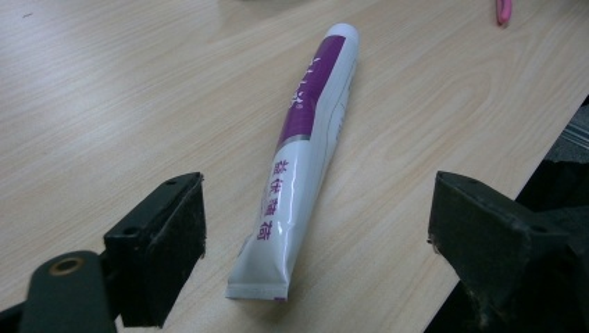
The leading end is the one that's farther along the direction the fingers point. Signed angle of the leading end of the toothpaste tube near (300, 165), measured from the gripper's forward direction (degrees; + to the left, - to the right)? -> -18
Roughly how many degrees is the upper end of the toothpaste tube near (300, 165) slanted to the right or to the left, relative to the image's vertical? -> 18° right
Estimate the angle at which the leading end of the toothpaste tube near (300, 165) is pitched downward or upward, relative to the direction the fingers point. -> 34° up
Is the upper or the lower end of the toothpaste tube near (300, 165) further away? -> upper
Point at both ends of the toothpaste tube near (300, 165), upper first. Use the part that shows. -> (346, 24) and (254, 306)
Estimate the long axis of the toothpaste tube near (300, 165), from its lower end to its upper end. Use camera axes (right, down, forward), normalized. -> x=0.26, y=-0.77, z=0.58
